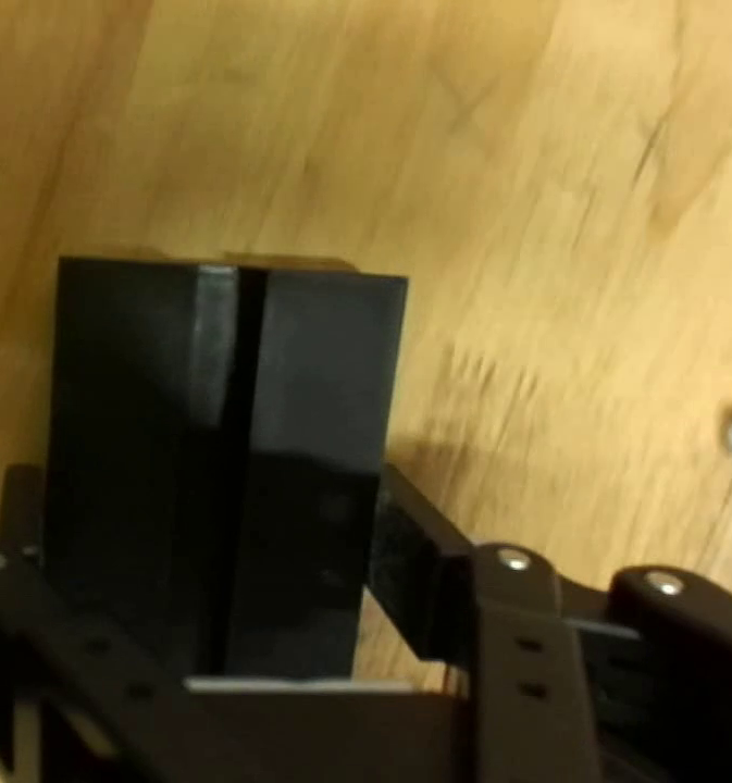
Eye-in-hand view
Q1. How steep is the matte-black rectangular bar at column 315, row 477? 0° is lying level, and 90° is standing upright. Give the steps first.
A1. Ends: upper column 344, row 272; lower column 286, row 687
Axis, lower to upper (right, down, forward): [0.14, -0.98, -0.12]
Up: [0.39, 0.18, -0.90]
Result: 1°.

